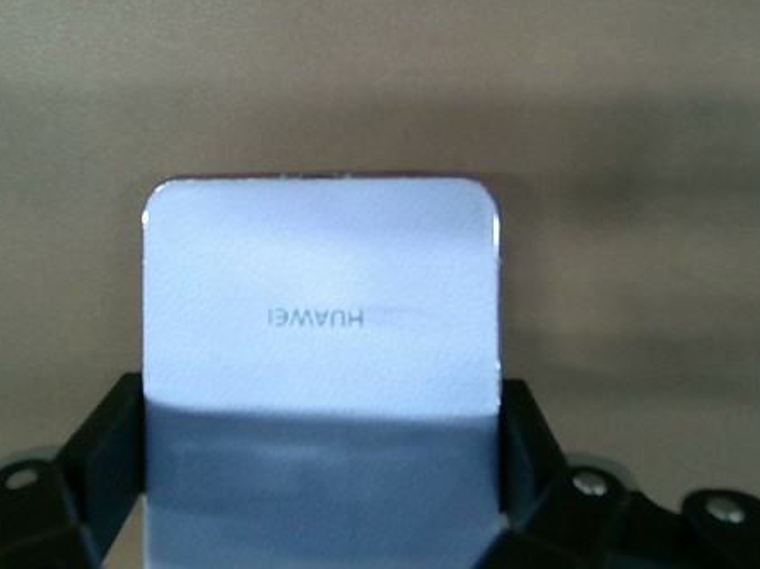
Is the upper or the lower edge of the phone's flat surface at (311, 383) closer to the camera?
Upper

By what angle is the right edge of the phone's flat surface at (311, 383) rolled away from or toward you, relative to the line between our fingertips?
Toward by 2°

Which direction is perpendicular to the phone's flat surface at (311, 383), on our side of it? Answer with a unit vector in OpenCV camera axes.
x=-0.01, y=0.13, z=-0.99

